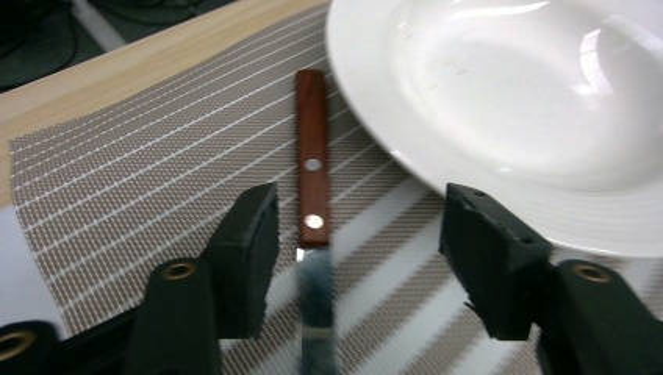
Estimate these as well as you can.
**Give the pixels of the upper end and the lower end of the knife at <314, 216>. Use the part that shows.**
<311, 69> and <317, 373>

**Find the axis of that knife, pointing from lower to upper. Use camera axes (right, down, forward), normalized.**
[-0.04, -0.91, 0.41]

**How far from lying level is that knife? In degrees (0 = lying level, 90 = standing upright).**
3°

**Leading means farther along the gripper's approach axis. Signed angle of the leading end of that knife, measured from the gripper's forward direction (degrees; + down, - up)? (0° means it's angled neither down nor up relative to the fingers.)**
-47

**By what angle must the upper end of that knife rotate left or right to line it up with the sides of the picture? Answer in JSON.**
{"turn": "right", "degrees": 1}

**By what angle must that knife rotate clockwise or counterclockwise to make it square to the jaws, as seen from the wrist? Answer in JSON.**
{"turn": "clockwise", "degrees": 4}

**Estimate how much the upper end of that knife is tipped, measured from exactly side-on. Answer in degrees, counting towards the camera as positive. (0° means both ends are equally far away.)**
-23

